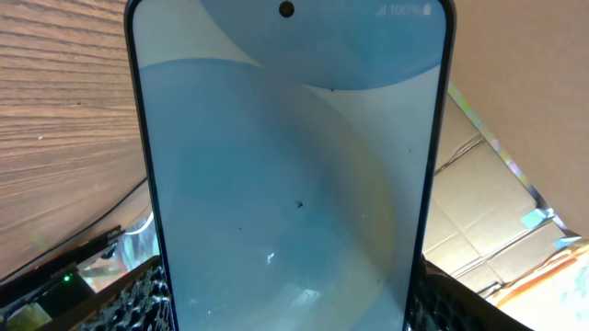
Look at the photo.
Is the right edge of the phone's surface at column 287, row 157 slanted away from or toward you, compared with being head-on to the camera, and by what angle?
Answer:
Toward me by 2 degrees.
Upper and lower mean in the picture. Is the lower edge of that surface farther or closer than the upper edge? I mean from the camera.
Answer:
Farther.
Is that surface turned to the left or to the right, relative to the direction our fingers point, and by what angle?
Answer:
To the left by 1 degree.
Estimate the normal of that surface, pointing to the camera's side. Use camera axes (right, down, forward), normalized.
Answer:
[-0.02, 0.34, -0.94]
